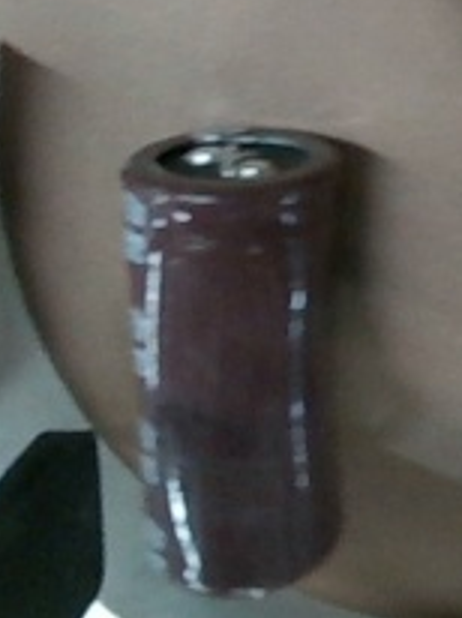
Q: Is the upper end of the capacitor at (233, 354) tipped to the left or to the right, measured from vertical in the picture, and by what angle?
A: 1° to the left.
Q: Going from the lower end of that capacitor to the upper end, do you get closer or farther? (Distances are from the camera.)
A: Closer.
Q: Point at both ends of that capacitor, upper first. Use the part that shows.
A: (232, 131) and (236, 595)
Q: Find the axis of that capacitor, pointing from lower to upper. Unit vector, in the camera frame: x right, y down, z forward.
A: x=-0.03, y=-0.92, z=-0.40
